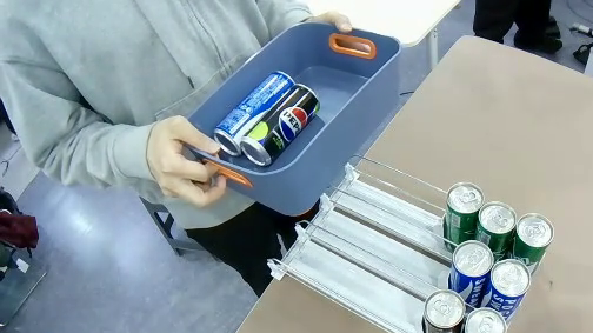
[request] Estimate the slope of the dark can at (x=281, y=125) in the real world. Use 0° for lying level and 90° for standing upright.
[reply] 2 degrees
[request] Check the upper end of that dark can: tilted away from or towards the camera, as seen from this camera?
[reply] away from the camera
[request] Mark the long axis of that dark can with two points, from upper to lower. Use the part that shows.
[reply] (x=314, y=93) and (x=249, y=159)
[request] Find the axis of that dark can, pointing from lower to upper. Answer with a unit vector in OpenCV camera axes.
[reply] x=0.60, y=-0.68, z=0.42
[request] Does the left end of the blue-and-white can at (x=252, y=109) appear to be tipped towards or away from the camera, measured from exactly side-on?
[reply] towards the camera
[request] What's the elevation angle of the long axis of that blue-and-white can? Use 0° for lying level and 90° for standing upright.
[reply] 0 degrees
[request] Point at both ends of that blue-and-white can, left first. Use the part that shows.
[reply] (x=217, y=144) and (x=288, y=75)
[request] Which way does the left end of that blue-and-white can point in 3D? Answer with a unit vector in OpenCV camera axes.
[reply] x=-0.62, y=0.69, z=-0.37
